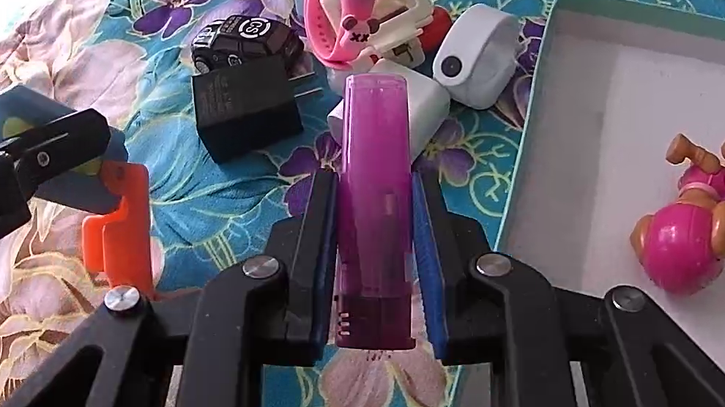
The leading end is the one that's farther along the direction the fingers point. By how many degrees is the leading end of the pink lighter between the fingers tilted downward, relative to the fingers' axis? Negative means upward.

-45

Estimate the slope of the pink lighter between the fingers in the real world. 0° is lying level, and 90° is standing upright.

13 degrees

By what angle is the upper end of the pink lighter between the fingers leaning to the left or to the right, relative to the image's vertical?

1 degree right

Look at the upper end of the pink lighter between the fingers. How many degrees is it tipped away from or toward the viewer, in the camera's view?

12 degrees away

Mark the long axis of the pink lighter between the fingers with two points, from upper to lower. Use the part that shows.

376,73 and 374,349

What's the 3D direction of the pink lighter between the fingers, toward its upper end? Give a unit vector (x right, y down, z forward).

[0.02, -0.98, 0.21]

